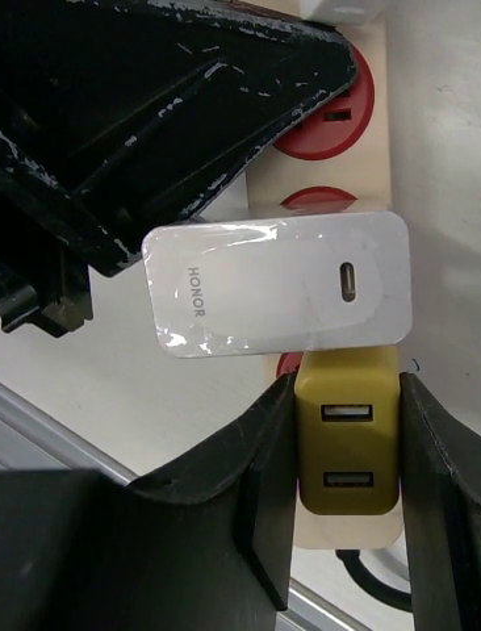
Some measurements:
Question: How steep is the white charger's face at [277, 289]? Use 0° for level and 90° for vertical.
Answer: 19 degrees.

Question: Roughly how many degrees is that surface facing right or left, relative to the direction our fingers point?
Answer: Left by 1 degree.

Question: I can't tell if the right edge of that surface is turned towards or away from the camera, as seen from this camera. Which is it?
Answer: Towards the camera.

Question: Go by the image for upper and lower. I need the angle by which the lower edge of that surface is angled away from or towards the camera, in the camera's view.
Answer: Away from the camera by 11 degrees.

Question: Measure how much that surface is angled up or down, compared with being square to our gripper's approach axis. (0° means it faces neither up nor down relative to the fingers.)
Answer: Up by 36 degrees.

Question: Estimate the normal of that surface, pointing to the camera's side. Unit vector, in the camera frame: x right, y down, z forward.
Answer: (-0.22, 0.23, -0.95)

